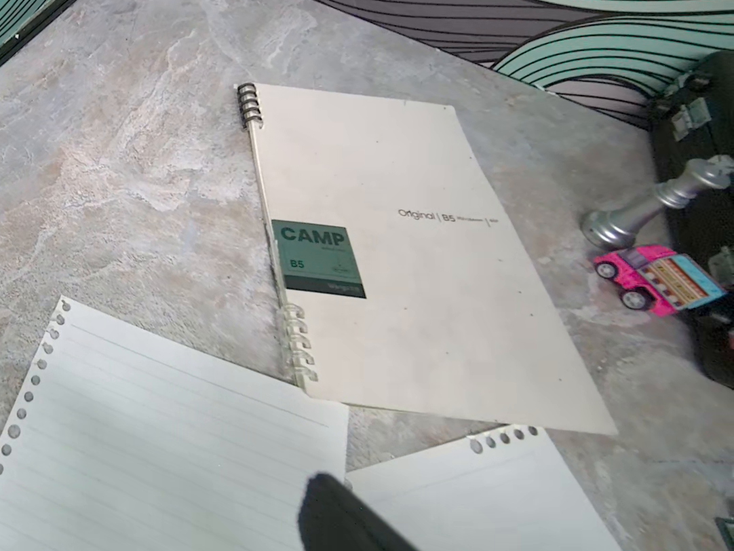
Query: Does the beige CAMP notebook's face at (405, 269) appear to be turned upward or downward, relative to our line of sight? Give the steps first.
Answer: Normal (right, down, forward): x=0.51, y=-0.49, z=-0.71
Result: up
